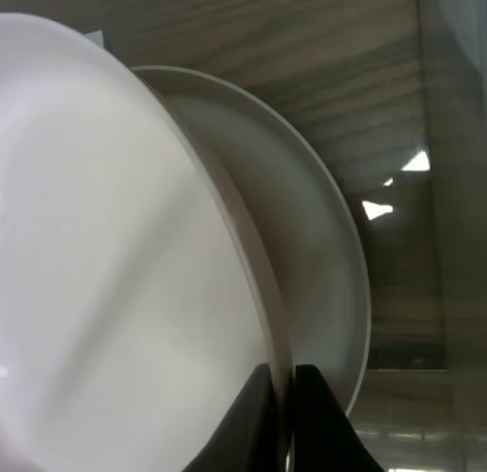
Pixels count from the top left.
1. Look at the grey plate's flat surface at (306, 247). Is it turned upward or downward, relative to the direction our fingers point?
Up.
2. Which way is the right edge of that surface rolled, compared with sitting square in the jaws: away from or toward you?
Toward.
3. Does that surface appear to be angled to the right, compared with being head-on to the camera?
Nope.
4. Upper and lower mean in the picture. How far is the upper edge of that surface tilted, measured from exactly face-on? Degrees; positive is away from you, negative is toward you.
-6
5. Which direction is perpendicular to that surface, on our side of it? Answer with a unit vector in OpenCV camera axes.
x=-0.34, y=0.08, z=-0.94
